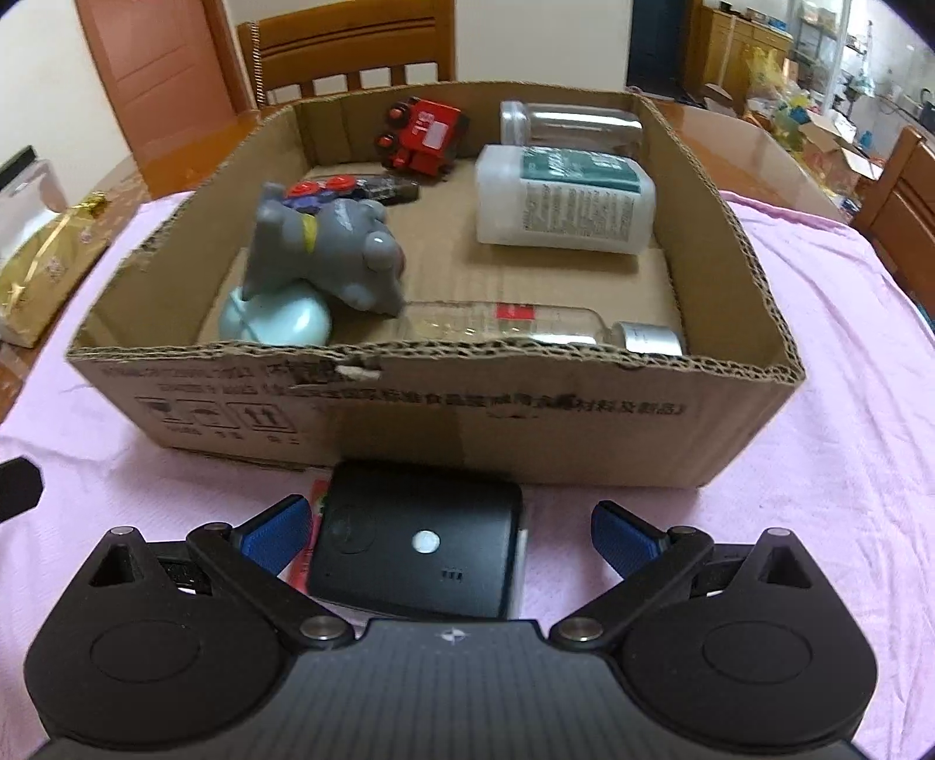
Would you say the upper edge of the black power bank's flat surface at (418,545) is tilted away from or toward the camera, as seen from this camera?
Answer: away from the camera
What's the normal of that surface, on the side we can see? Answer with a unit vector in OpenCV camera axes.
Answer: (-0.04, -0.57, -0.82)
